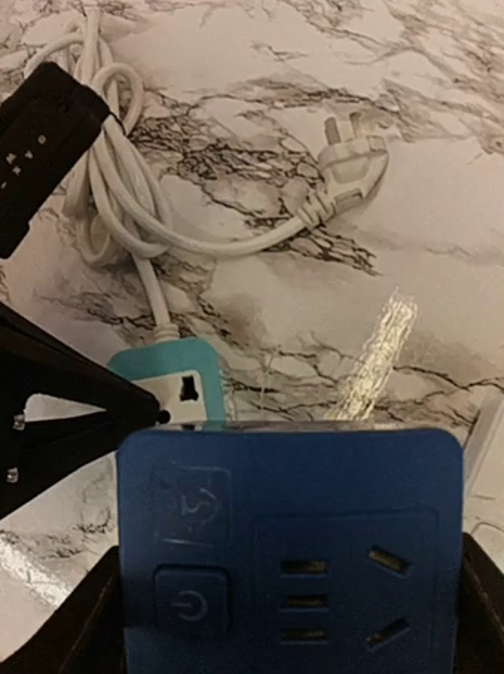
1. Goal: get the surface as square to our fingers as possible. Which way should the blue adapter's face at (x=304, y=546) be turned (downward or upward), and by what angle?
Turn it 38° downward.
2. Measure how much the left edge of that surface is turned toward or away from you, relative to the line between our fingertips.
1° away from me.
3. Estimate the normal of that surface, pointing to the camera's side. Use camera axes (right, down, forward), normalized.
x=-0.06, y=-0.16, z=-0.99
